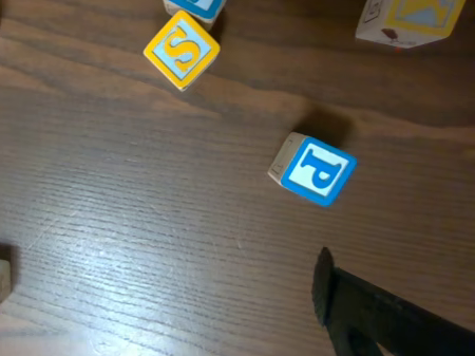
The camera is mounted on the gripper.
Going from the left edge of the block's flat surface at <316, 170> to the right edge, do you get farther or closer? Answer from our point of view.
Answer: Farther
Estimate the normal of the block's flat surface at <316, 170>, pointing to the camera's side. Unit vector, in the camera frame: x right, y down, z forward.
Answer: x=0.11, y=0.20, z=-0.97
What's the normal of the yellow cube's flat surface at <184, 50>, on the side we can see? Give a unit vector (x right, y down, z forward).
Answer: x=0.12, y=0.25, z=-0.96
